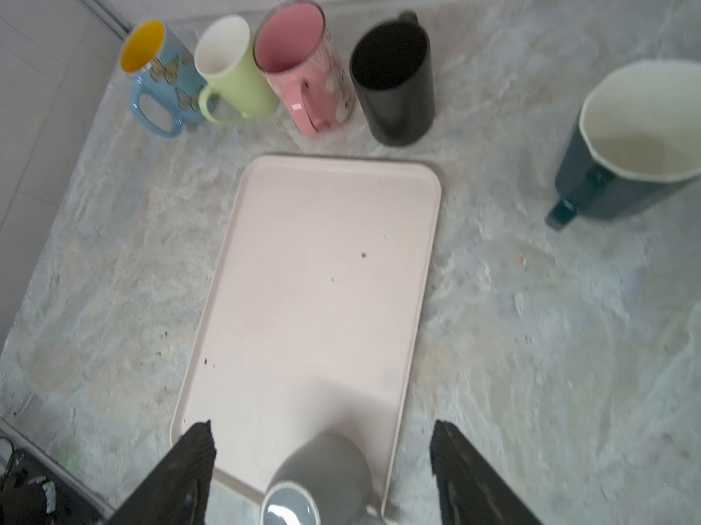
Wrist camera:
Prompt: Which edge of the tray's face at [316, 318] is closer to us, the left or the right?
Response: the right edge

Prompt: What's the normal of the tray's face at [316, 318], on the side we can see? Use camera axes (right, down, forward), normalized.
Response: (-0.28, -0.22, -0.93)

